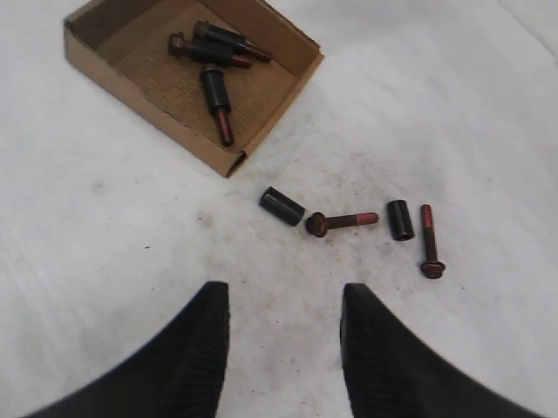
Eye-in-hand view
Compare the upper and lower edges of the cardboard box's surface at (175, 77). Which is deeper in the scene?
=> The upper edge.
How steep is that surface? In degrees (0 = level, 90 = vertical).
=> 1 deg.
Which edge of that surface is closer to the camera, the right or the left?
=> The left edge.
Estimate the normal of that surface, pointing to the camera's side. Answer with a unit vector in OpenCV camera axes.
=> (0.41, -0.39, -0.82)
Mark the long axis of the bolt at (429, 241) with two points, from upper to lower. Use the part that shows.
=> (425, 204) and (434, 279)
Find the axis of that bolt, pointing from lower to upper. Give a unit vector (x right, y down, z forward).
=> (0.11, -0.79, 0.60)
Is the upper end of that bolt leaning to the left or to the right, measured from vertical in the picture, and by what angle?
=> 8 deg to the left.
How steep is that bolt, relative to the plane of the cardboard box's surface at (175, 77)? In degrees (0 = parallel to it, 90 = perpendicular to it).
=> 8 deg.
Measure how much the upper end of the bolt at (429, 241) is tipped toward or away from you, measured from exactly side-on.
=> 33 deg away from me.
